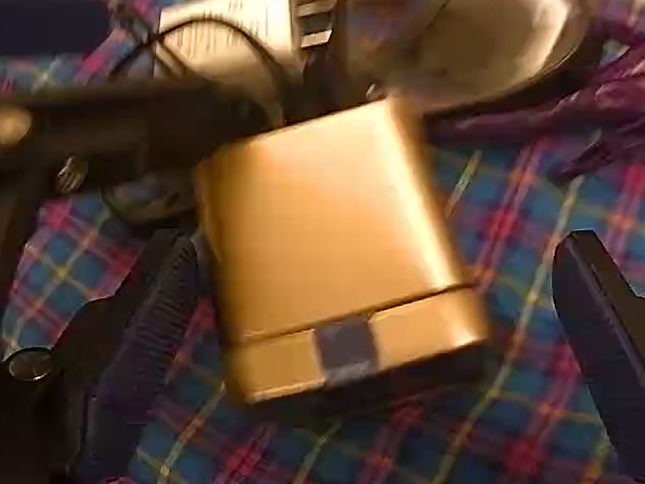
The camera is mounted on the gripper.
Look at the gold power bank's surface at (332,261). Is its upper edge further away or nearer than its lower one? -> further away
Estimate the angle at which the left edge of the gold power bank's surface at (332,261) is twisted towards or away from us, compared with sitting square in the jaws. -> away from us by 9°
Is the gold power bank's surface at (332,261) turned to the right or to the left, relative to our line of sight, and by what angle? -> to the left by 12°
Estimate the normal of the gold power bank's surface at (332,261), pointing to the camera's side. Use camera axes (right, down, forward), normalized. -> x=-0.22, y=-0.33, z=-0.92
